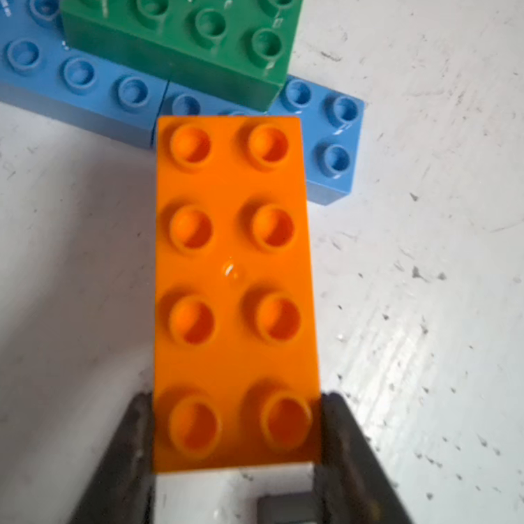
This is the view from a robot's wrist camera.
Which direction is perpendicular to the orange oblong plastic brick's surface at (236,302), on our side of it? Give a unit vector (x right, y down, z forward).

(0.15, -0.09, -0.99)

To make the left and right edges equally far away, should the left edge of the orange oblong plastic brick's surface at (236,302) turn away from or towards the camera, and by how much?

turn it away from the camera by 5 degrees

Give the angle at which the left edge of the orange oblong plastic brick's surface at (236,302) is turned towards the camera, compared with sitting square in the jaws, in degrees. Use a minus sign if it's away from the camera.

5

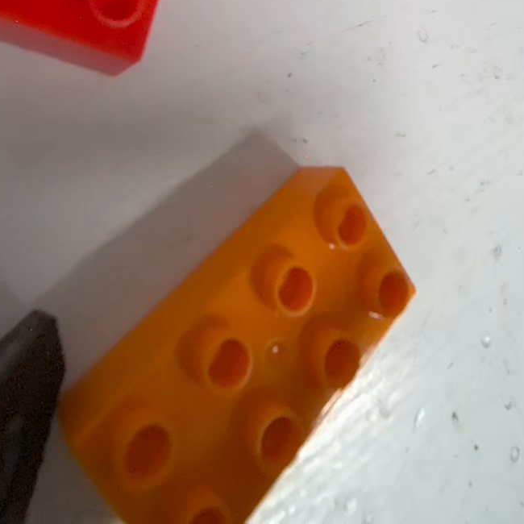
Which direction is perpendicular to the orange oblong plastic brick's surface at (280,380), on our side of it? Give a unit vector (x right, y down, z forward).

(0.41, 0.08, -0.91)

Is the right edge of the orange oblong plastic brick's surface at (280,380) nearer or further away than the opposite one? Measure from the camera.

further away

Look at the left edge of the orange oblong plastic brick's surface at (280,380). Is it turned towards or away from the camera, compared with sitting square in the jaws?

towards

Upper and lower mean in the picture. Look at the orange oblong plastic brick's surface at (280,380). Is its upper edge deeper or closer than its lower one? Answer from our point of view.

closer

